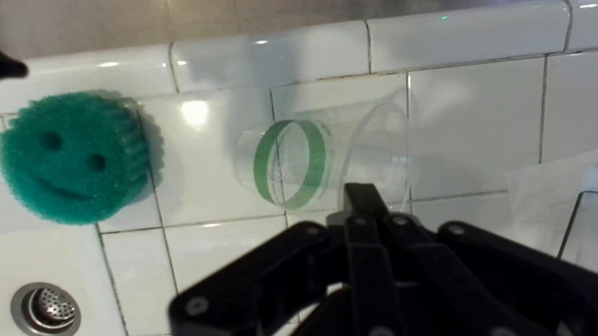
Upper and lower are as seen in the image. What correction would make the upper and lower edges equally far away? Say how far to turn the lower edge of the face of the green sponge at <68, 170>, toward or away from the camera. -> Turn it 18 degrees toward the camera.
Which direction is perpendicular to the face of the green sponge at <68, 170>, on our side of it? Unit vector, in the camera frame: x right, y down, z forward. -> [0.06, 0.26, -0.96]
